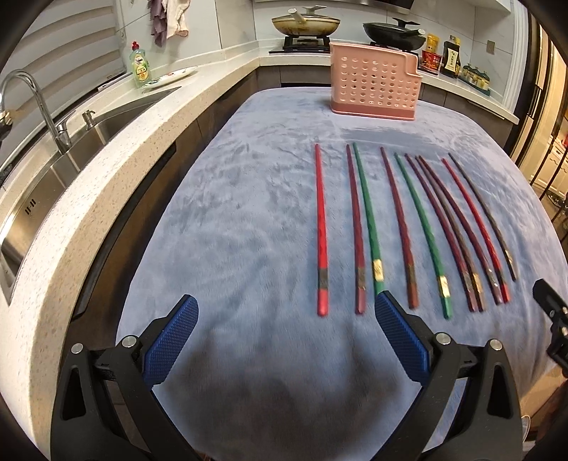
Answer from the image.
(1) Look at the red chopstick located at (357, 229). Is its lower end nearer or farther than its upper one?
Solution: nearer
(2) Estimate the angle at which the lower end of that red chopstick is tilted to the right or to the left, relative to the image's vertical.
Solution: right by 4°
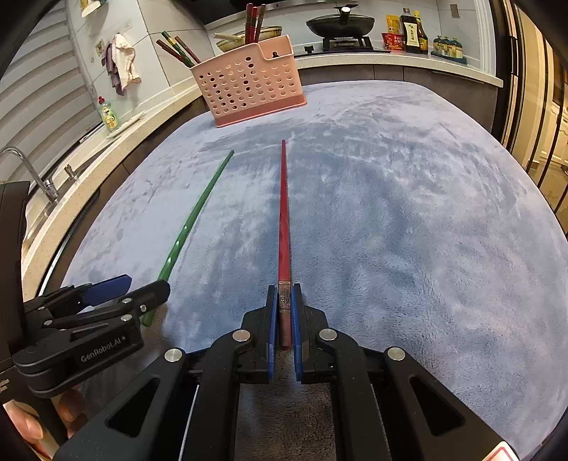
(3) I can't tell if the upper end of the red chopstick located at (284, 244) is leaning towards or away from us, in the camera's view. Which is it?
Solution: away
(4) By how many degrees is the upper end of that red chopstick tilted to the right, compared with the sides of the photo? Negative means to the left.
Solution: 0
